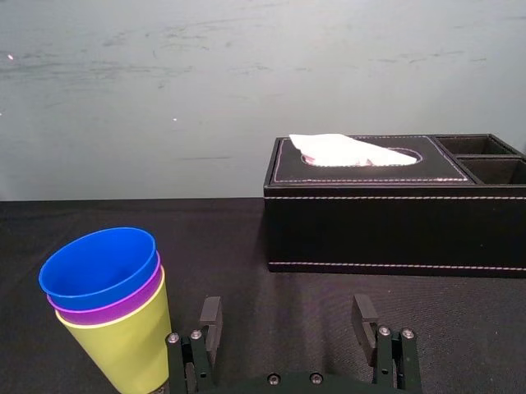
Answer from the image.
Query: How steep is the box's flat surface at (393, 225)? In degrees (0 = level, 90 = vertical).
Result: 89 degrees.
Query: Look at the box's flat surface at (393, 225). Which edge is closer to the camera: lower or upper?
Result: Upper.
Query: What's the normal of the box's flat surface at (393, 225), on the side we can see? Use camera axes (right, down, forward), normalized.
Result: (-0.13, 0.53, -0.84)
